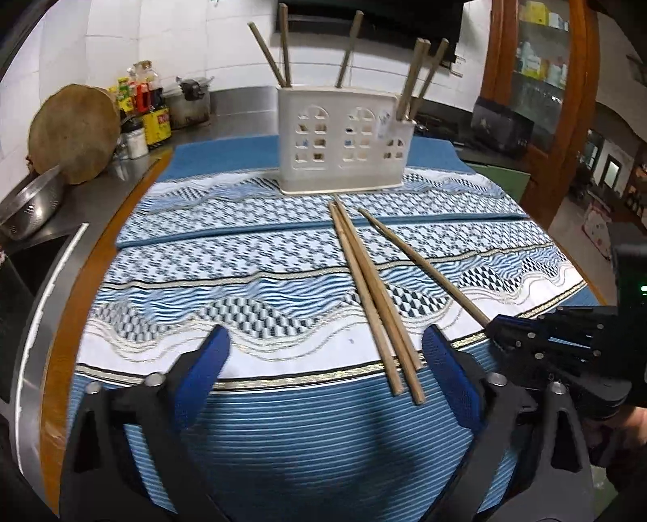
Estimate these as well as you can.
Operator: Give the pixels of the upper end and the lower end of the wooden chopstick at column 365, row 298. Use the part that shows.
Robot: column 329, row 202 and column 399, row 394
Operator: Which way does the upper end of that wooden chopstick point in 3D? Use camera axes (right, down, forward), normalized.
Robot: x=-0.19, y=-0.70, z=0.69
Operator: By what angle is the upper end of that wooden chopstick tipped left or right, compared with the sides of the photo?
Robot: Left by 20 degrees
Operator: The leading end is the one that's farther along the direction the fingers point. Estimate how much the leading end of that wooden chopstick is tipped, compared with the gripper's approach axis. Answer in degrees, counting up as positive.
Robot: 29
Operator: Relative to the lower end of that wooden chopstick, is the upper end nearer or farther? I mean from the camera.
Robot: Farther
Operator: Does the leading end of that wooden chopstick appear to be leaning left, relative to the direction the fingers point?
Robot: Yes
